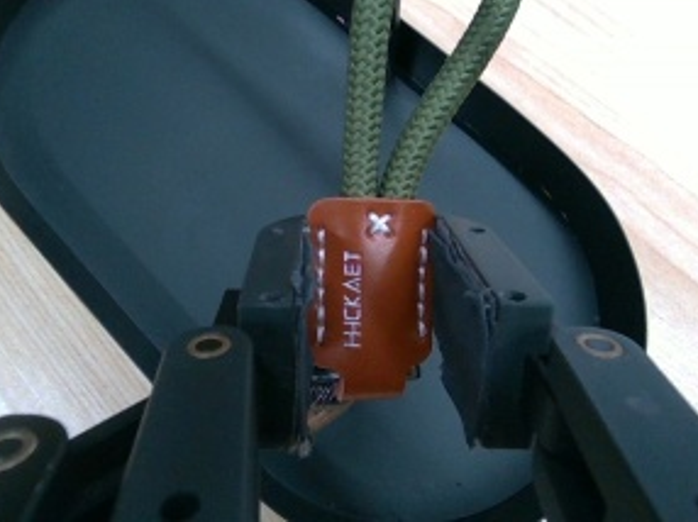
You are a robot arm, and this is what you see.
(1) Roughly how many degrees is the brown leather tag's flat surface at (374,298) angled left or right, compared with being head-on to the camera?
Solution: 8 degrees right.
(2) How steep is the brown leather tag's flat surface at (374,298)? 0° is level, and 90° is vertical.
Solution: 13 degrees.
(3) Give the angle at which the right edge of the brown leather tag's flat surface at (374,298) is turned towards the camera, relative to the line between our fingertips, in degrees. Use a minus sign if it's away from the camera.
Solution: -3
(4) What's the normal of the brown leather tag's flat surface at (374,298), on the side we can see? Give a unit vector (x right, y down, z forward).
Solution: [0.09, 0.00, -1.00]
